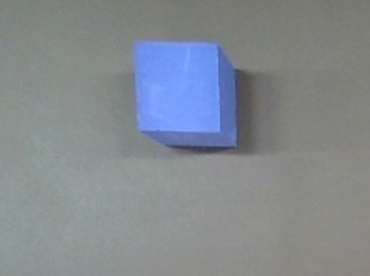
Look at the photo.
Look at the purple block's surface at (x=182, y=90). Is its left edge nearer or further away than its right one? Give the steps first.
Normal (right, down, forward): x=-0.24, y=-0.14, z=-0.96
Result: Further away.
